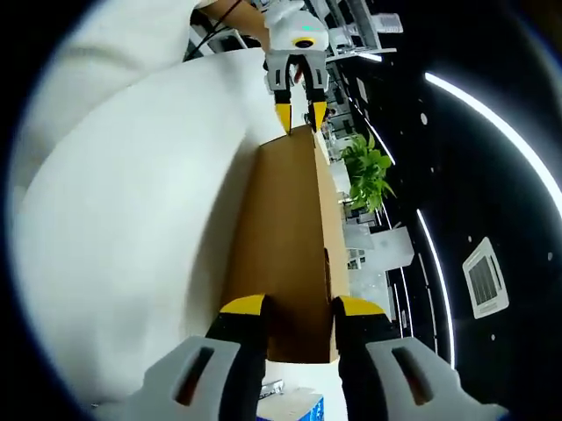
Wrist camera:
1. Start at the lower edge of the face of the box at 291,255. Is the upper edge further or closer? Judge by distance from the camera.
Further.
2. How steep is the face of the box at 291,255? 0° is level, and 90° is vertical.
88 deg.
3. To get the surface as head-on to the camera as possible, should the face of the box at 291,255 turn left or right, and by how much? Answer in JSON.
{"turn": "right", "degrees": 27}
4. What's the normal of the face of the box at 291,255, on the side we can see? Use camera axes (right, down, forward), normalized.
x=-0.46, y=-0.59, z=-0.67
